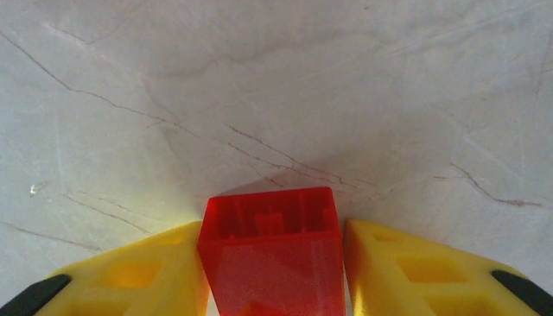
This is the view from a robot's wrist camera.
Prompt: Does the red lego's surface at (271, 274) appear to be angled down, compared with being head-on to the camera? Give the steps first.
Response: Normal (right, down, forward): x=0.00, y=0.51, z=-0.86
Result: yes

